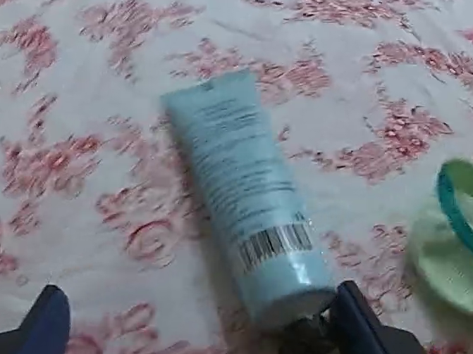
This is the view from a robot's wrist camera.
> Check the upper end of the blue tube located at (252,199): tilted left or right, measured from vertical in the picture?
left
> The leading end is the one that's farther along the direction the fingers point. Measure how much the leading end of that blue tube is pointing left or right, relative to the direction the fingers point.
left by 15 degrees
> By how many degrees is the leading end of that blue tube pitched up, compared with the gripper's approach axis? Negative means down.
32
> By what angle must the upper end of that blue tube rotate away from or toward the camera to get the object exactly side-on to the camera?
turn it toward the camera by 41 degrees
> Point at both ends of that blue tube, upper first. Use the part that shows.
(204,78) and (298,321)
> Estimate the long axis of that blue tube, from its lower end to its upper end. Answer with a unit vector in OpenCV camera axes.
(-0.27, -0.71, 0.65)
